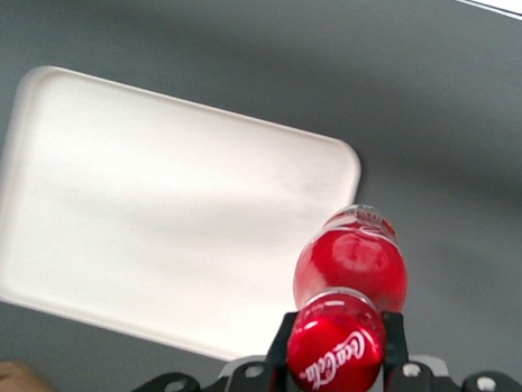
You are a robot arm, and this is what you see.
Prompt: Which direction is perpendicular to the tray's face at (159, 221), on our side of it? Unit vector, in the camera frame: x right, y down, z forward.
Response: x=-0.22, y=0.05, z=-0.97

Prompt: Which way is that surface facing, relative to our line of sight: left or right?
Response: left

